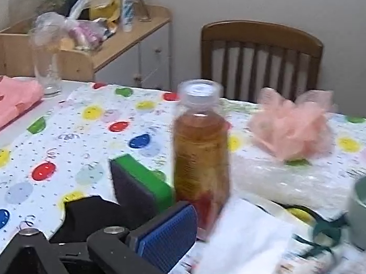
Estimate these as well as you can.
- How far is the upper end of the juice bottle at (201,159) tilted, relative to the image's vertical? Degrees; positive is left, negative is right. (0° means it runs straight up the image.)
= 6
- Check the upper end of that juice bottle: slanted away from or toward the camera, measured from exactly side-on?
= Toward
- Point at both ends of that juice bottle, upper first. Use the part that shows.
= (195,80) and (211,238)
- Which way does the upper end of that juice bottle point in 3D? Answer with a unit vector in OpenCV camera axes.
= [-0.10, -0.93, -0.34]
